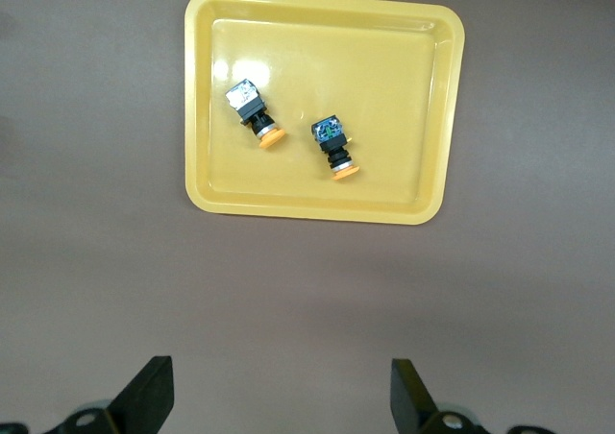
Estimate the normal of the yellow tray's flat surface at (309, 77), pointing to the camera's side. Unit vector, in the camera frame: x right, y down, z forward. [0.01, 0.17, -0.99]
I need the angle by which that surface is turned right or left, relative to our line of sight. 1° right.
